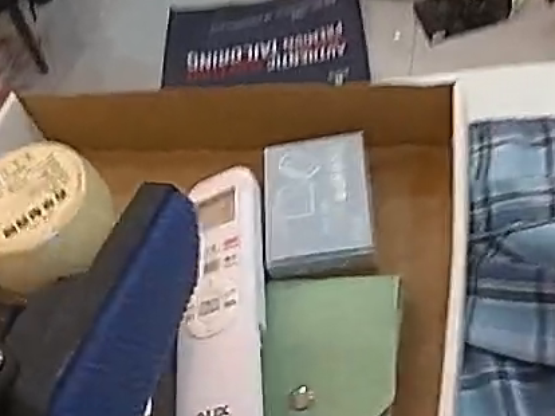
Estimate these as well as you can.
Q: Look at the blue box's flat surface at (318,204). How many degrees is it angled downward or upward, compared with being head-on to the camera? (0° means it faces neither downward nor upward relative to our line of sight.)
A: 36 degrees upward
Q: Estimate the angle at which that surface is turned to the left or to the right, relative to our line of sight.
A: 13 degrees to the left
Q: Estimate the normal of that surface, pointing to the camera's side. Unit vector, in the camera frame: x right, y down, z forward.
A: x=-0.22, y=-0.57, z=-0.79
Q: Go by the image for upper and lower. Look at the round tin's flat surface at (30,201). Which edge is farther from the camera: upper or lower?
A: the upper edge
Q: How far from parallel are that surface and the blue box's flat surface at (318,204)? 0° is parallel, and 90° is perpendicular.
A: 2 degrees
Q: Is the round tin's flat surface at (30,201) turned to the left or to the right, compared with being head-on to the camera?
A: to the left
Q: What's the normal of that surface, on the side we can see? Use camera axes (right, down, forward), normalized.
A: x=-0.23, y=-0.60, z=-0.77
